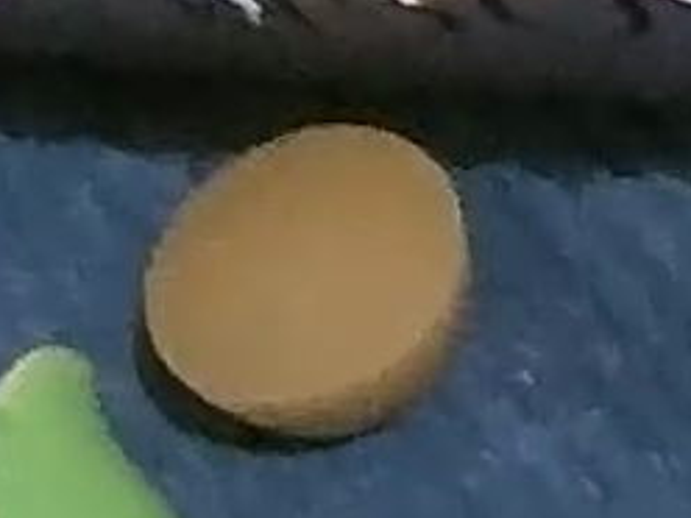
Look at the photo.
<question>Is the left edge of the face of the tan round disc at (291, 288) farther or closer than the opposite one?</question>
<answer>Farther</answer>
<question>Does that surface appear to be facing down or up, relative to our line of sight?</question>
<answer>Up</answer>
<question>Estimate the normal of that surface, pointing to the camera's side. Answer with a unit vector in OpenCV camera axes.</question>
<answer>[-0.37, -0.51, -0.78]</answer>
